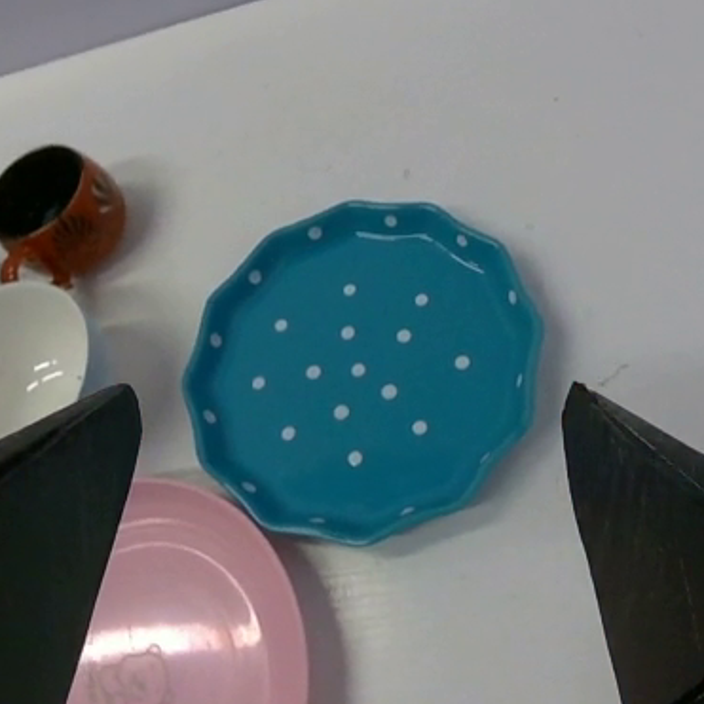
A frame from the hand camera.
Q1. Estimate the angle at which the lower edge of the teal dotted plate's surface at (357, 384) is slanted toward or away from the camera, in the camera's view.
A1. 21° toward

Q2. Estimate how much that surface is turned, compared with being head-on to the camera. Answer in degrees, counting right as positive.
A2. -17

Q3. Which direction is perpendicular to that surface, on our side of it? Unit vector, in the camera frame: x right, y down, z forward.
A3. (-0.28, -0.39, -0.88)

